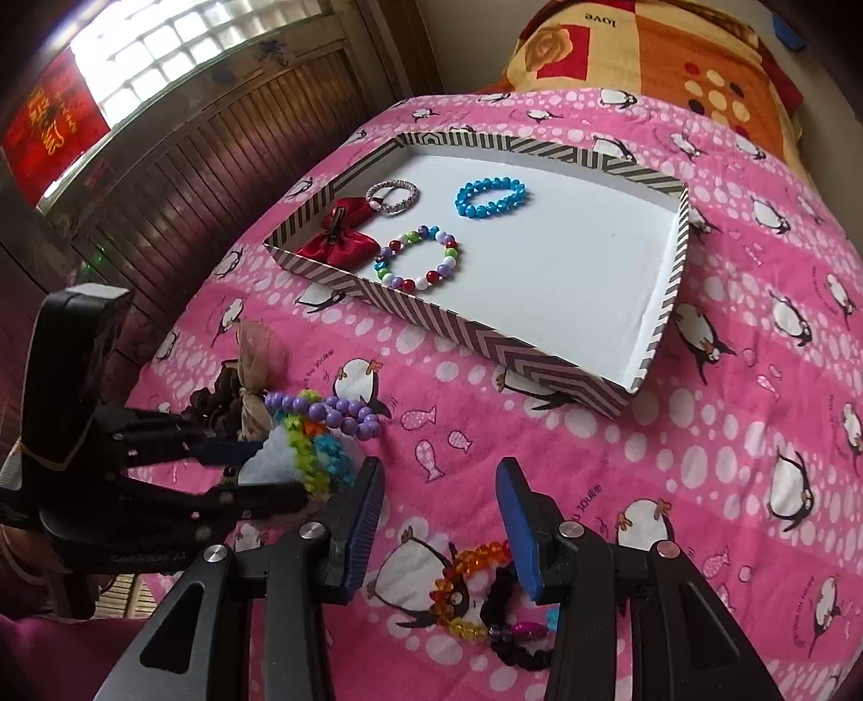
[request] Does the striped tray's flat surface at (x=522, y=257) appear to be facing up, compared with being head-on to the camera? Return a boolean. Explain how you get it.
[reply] Normal (right, down, forward): (-0.25, -0.51, -0.82)
Result: true
